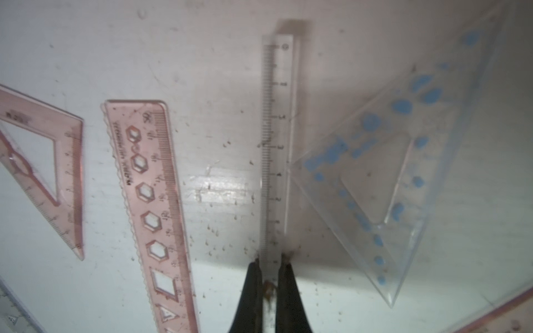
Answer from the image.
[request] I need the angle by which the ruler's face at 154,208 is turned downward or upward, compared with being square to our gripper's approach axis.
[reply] 8 deg upward
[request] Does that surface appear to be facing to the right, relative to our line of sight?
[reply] No
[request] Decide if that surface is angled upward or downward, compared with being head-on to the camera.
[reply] Downward
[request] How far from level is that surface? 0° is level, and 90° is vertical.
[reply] 0 deg
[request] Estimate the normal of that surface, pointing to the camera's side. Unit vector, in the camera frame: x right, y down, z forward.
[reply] (-0.13, 0.32, -0.94)
